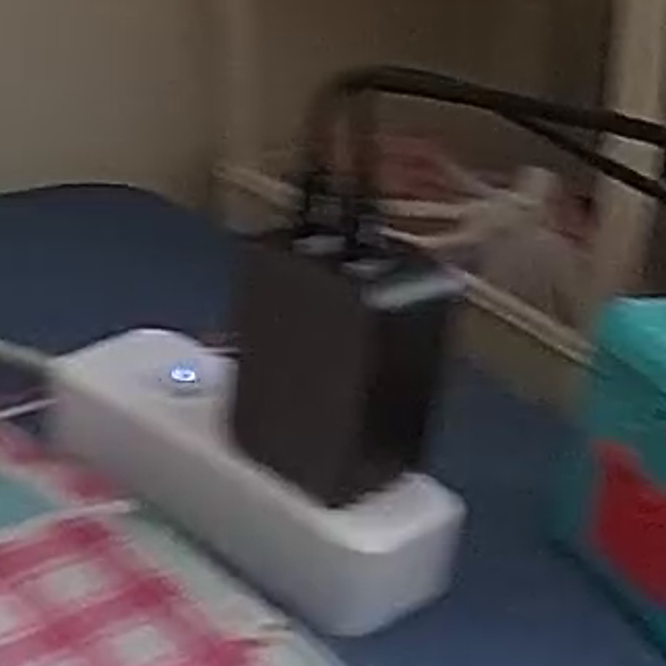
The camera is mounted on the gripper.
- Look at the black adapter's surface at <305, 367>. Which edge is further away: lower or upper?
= The lower edge.
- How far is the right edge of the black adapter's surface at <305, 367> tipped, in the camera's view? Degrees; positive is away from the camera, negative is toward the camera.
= -37
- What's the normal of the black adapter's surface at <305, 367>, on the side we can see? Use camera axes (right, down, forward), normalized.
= [-0.55, 0.28, -0.79]
